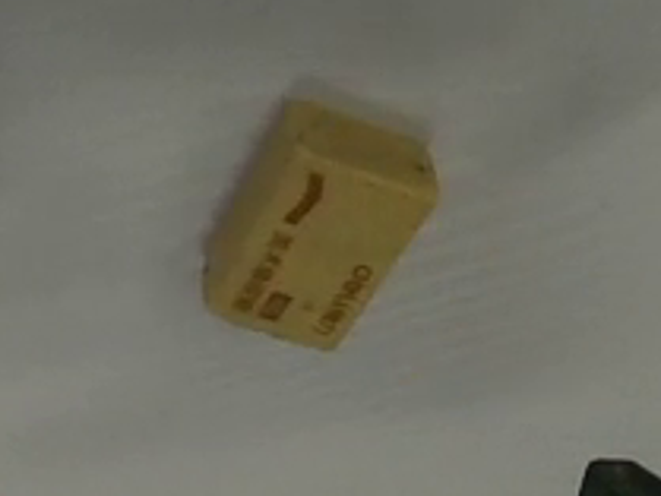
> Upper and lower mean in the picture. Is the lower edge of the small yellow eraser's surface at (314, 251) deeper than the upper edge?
Yep.
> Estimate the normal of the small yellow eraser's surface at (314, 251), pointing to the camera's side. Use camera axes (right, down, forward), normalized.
[0.08, 0.64, -0.76]
